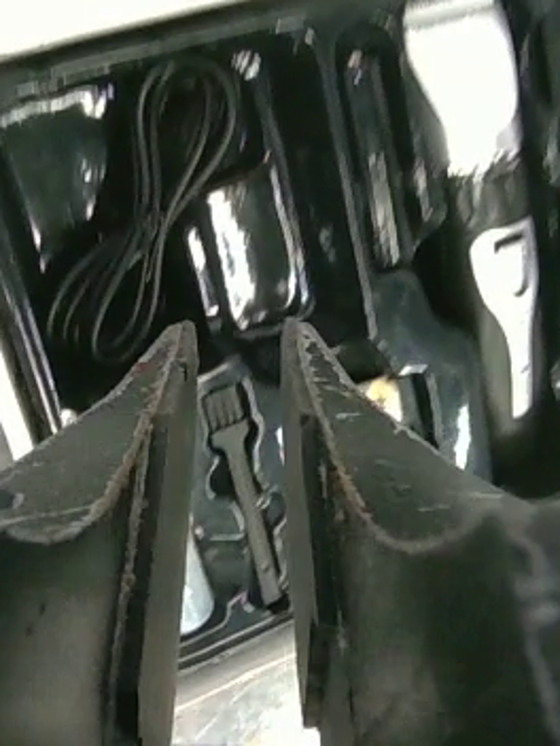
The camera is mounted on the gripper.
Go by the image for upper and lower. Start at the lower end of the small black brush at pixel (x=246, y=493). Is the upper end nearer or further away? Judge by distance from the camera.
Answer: nearer
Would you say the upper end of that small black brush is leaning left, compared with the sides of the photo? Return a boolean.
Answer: true
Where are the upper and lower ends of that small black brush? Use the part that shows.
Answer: (x=218, y=389) and (x=275, y=603)
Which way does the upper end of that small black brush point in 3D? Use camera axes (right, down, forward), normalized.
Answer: (-0.21, -0.89, -0.41)
